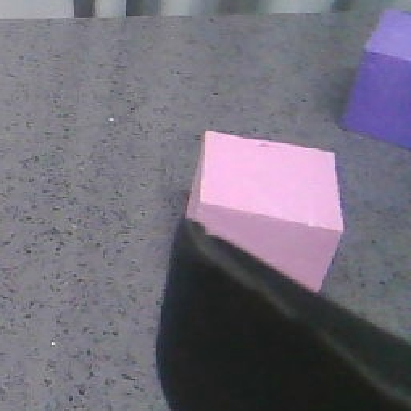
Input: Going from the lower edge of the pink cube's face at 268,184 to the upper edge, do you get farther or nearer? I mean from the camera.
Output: farther
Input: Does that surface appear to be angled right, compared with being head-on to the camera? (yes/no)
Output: yes
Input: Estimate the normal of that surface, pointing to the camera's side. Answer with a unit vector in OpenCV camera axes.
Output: x=0.19, y=-0.73, z=-0.65
